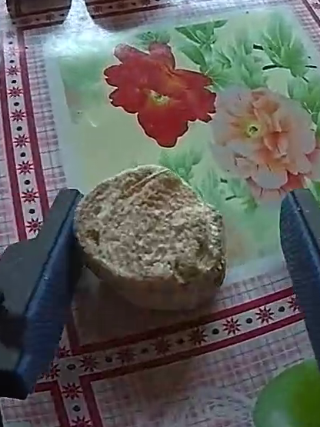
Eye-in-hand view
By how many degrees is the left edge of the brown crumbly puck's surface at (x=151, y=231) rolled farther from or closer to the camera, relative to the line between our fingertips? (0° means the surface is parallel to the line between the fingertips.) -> Closer to the camera by 2°
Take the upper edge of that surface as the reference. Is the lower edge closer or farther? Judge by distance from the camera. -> Closer
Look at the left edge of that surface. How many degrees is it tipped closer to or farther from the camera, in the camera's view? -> Farther from the camera by 1°
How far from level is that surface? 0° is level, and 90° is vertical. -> 4°
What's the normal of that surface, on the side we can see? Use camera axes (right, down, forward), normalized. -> [0.00, -0.32, -0.95]
